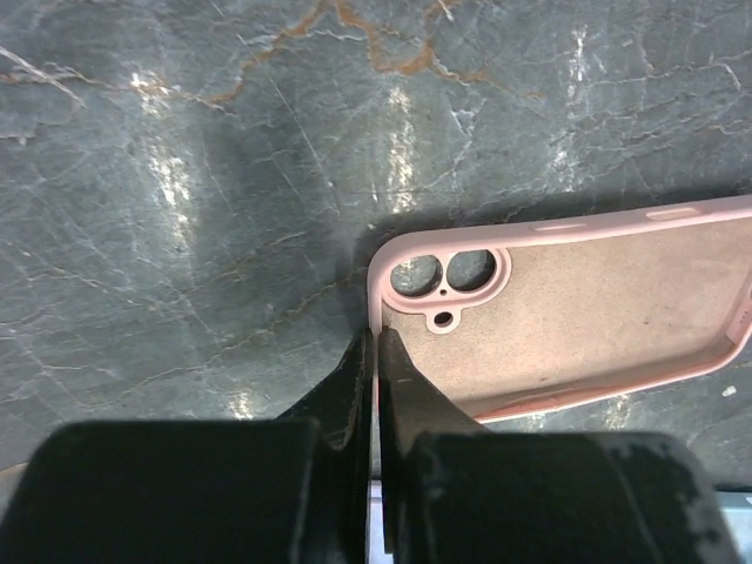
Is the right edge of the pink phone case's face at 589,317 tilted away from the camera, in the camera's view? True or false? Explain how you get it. Normal (right, down, forward): x=0.21, y=0.48, z=-0.85
Result: True.
